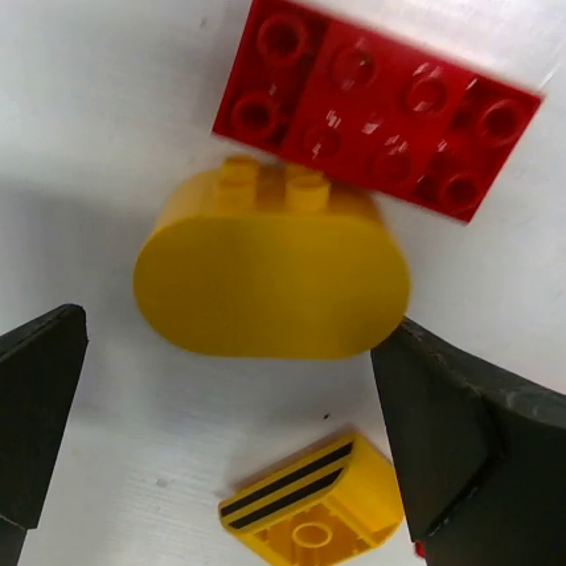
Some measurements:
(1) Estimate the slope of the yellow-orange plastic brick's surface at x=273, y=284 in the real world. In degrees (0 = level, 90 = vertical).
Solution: 1 degree.
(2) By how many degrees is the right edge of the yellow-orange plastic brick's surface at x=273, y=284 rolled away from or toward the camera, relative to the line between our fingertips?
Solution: Toward by 3 degrees.
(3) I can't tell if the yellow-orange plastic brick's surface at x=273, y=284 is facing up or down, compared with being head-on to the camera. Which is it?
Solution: Down.
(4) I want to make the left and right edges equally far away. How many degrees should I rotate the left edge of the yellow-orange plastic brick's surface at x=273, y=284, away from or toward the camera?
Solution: Turn it toward the camera by 1 degree.
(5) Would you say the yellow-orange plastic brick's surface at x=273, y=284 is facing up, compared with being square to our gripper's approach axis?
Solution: Yes.
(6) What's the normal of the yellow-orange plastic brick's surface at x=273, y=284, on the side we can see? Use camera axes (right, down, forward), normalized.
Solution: x=0.01, y=0.52, z=-0.85
